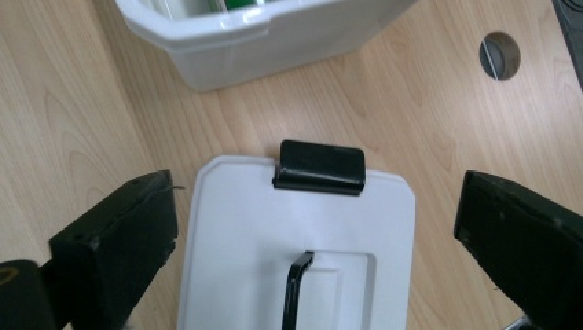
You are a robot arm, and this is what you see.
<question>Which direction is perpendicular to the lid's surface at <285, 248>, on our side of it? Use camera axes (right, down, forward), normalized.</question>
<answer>x=0.23, y=-0.01, z=-0.97</answer>
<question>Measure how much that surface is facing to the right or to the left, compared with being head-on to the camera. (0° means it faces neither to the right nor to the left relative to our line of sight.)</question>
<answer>Right by 13°</answer>
